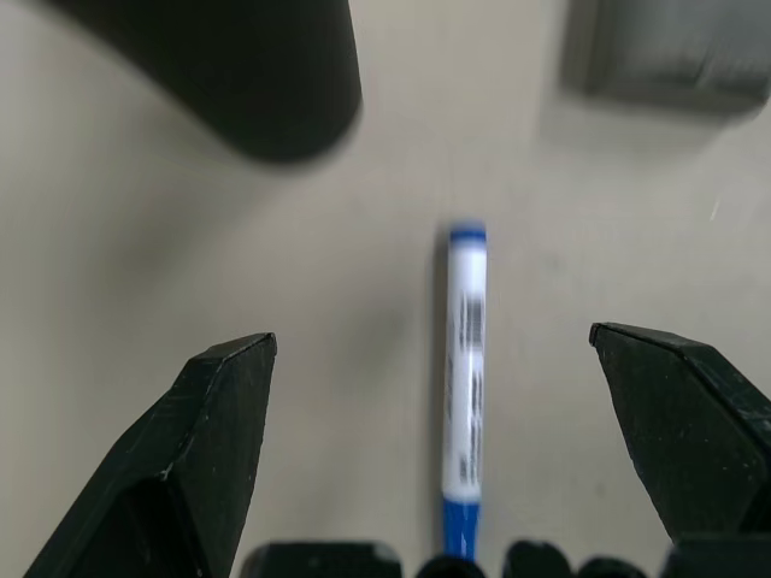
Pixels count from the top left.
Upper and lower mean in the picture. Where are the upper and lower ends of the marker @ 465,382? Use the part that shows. 469,223 and 459,558
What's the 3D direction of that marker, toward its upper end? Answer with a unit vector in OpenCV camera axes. (0.04, -1.00, 0.06)
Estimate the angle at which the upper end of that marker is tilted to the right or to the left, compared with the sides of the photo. right by 2 deg
